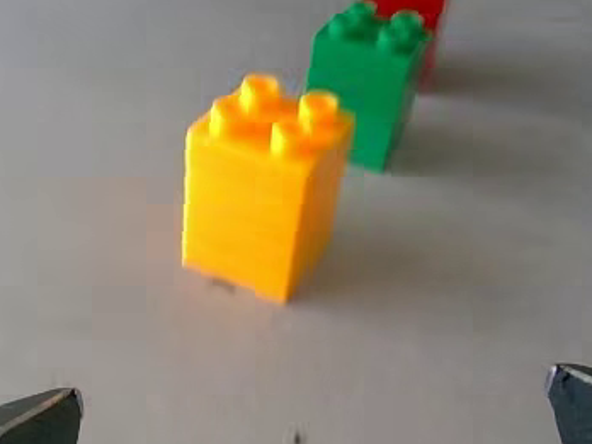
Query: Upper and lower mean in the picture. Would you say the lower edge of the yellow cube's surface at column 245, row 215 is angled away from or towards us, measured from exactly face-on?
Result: Away
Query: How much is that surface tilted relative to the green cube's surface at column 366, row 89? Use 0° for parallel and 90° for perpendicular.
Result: 4°
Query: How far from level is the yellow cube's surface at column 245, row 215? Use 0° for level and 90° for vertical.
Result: 83°
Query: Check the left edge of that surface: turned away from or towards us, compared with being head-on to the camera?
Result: Away
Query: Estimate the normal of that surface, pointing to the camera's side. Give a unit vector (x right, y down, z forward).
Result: (-0.32, 0.38, -0.87)
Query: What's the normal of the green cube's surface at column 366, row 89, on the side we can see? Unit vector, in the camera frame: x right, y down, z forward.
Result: (-0.26, 0.38, -0.89)
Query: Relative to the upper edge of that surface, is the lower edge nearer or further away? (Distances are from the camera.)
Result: Further away
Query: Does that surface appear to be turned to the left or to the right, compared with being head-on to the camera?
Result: Left
